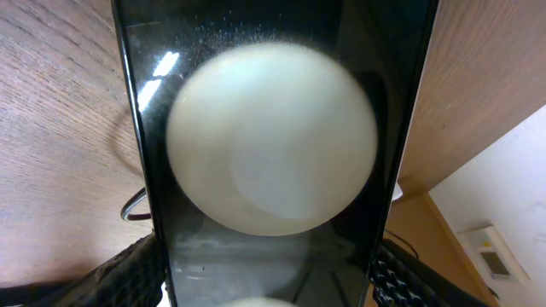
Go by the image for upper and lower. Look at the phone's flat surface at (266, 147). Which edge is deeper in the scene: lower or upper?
Lower
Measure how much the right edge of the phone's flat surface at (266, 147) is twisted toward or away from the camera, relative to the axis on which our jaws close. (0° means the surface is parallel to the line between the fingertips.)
Away by 2 degrees
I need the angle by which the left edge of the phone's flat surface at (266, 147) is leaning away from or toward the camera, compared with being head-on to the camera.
0 degrees
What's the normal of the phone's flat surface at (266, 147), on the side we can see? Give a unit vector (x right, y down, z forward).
(0.03, 0.39, -0.92)
